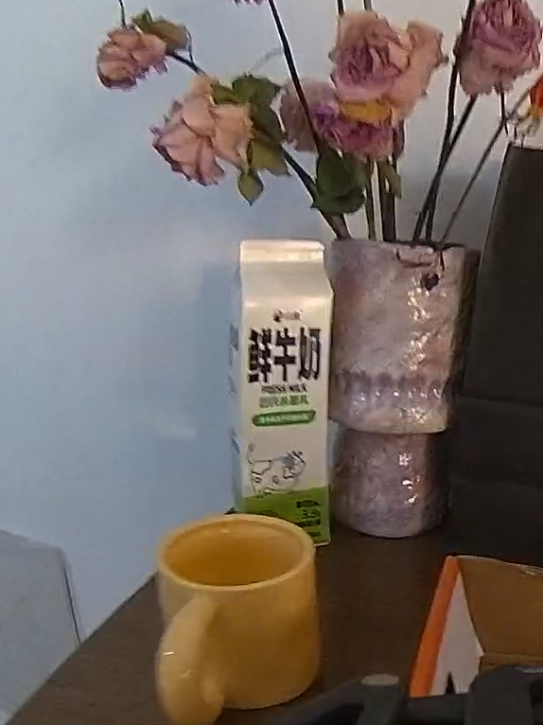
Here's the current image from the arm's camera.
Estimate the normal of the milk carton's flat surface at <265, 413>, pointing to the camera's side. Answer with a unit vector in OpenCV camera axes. (0.18, 0.17, -0.97)
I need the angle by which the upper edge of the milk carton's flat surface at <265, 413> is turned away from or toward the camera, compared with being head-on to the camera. 14° toward
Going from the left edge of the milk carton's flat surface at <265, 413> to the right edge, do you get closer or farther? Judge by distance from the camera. farther
